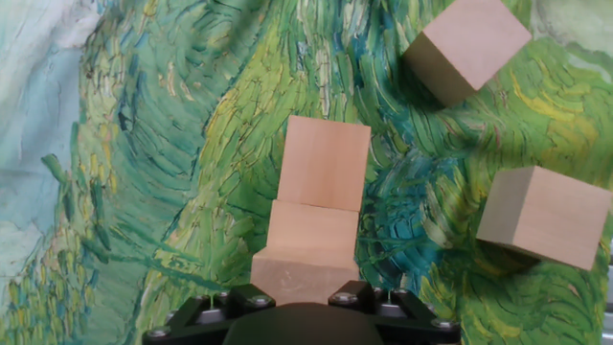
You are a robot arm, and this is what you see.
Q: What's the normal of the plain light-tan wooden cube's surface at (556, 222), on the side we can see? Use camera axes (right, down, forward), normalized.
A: (0.05, -0.06, -1.00)
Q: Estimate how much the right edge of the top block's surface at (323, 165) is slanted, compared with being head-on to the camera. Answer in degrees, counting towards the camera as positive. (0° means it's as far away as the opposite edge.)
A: -4
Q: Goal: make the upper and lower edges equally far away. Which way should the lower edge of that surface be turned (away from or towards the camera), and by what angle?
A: Turn it 3° away from the camera.
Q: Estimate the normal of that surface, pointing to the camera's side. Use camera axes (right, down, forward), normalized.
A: (0.04, -0.04, -1.00)
